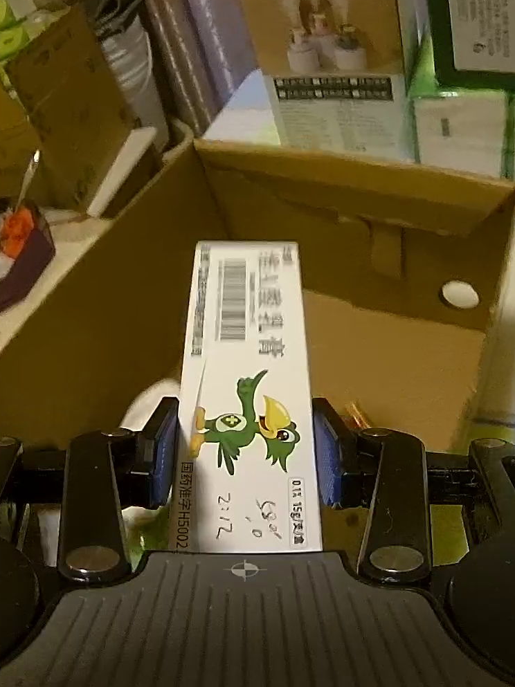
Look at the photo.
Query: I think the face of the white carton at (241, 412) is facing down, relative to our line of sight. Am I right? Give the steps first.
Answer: Normal (right, down, forward): (0.01, -0.60, -0.80)
Result: no
